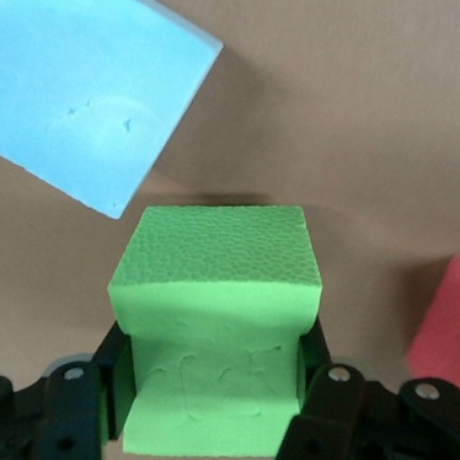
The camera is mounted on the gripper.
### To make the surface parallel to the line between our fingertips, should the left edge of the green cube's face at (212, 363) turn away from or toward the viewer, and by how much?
0 degrees

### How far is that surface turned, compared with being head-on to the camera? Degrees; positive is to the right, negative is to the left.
-5

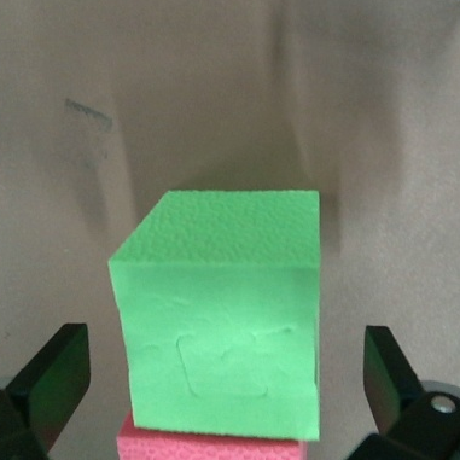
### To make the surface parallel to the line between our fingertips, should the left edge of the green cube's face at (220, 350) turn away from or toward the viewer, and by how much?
turn it 6 degrees toward the viewer

